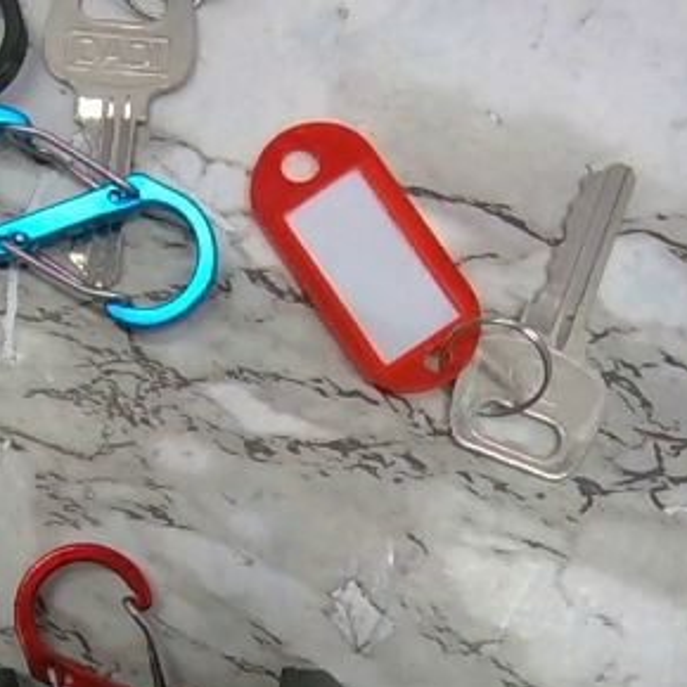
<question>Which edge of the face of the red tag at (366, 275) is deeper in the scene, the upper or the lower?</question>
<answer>upper</answer>
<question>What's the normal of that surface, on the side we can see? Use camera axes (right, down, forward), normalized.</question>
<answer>(0.10, -0.29, -0.95)</answer>
